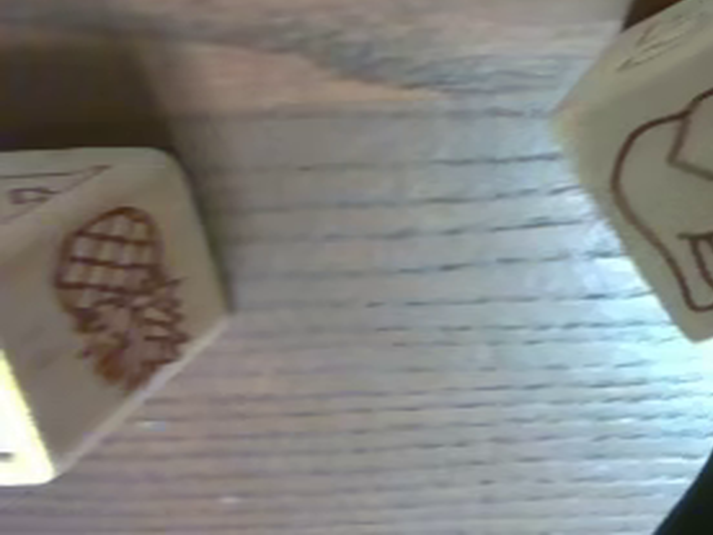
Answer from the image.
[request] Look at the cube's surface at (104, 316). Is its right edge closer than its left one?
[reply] no
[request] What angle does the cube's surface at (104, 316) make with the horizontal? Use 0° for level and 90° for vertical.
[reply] 90 degrees
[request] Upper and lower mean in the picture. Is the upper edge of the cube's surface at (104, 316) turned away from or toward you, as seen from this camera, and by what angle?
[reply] toward me by 5 degrees
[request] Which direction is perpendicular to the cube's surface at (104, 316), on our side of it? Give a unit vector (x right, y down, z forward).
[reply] (0.85, 0.02, -0.53)
